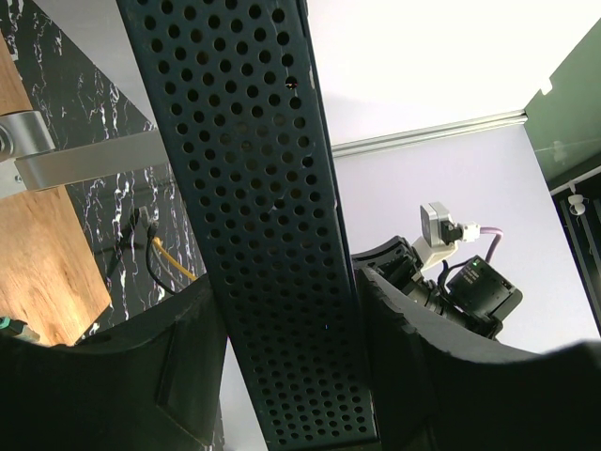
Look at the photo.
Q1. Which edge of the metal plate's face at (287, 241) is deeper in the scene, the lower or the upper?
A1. Lower.

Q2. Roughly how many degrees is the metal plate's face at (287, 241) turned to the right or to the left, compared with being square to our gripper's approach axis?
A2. Left by 1 degree.

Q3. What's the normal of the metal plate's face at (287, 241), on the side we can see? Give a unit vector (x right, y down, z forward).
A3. x=-0.02, y=0.36, z=-0.93

